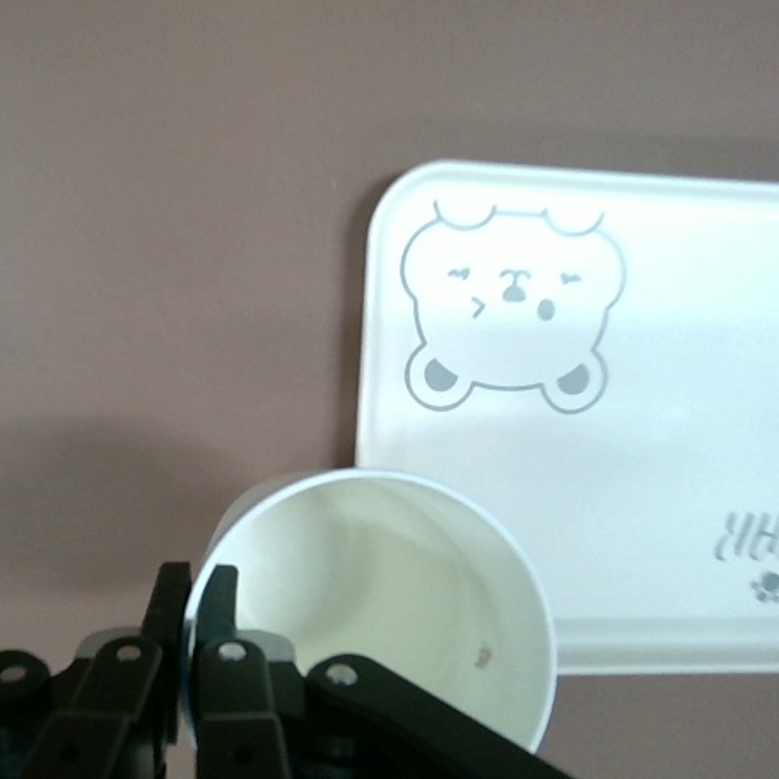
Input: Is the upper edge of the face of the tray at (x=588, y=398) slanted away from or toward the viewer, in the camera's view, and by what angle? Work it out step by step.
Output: Normal (right, down, forward): (0.32, 0.11, -0.94)
Result: Toward by 8°
